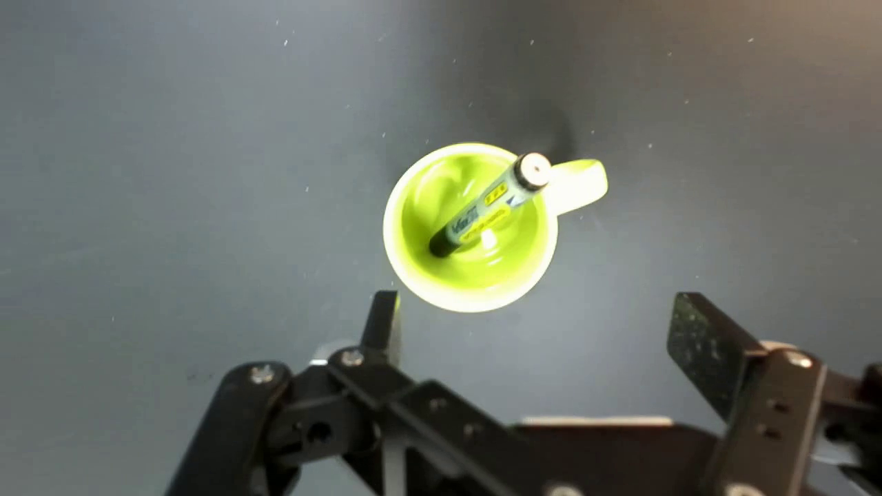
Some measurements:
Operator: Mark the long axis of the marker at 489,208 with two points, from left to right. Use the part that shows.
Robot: 431,252 and 549,161
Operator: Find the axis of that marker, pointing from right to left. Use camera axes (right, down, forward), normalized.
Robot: [-0.36, 0.27, 0.89]
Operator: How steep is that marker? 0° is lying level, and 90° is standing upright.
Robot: 52°
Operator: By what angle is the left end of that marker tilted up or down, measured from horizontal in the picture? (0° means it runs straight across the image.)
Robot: down by 38°
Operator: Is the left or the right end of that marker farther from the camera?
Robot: the left end
